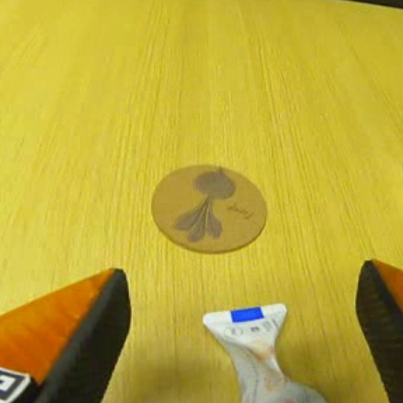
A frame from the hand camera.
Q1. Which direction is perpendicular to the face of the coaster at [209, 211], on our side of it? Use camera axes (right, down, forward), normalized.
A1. x=0.12, y=-0.54, z=-0.83

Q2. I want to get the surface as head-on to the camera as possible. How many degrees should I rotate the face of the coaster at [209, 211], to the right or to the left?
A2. Turn it 9° to the left

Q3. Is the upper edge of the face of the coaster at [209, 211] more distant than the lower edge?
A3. Yes

